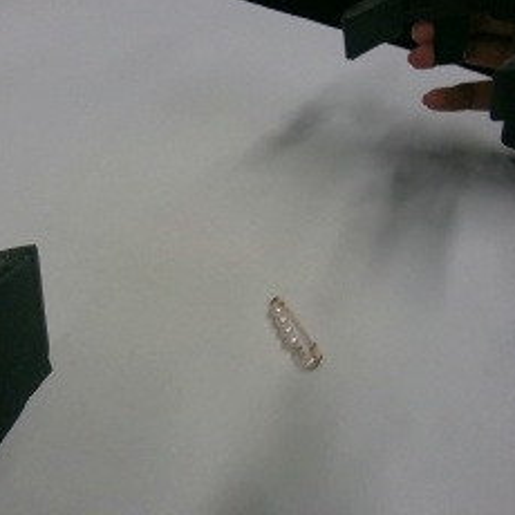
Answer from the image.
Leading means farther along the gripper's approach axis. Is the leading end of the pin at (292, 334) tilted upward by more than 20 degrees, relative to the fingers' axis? Yes
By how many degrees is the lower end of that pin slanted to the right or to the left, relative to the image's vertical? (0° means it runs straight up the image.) Right by 33 degrees
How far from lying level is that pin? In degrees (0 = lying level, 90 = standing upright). 0 degrees
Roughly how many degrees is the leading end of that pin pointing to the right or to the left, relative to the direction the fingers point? Left by 30 degrees
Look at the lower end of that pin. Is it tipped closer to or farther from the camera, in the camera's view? Closer
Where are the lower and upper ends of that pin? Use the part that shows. (314, 369) and (270, 300)
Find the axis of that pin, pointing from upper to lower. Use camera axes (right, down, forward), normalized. [0.46, 0.69, -0.56]
